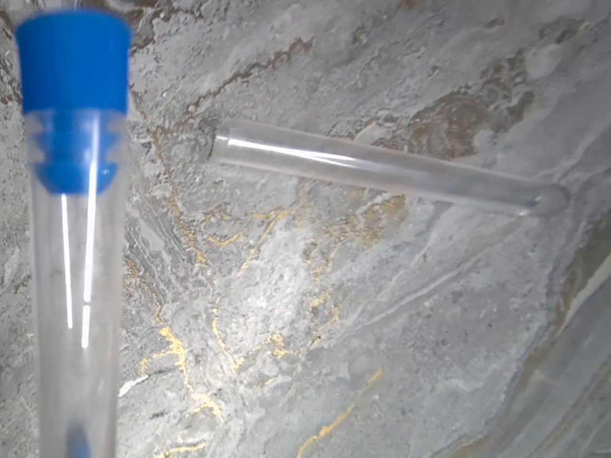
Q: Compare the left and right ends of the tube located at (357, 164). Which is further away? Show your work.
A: Ends: right (569, 202); left (214, 138)
Axis, left to right (right, down, forward): (0.82, 0.19, 0.54)
Result: the right end
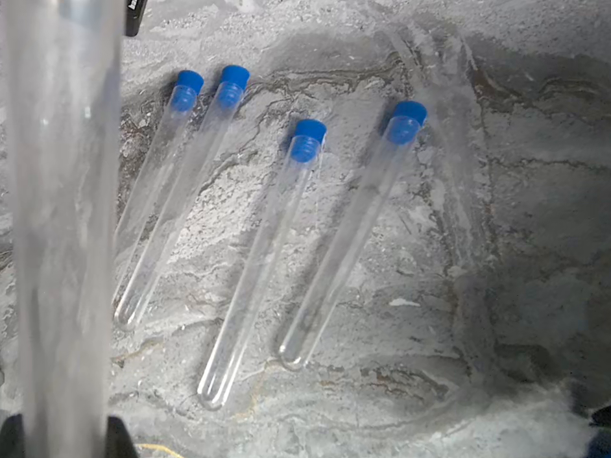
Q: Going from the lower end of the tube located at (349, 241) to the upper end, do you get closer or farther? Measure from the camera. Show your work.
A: Ends: upper (417, 102); lower (287, 368)
Axis, lower to upper (right, down, forward): (0.41, -0.83, 0.38)
Result: farther
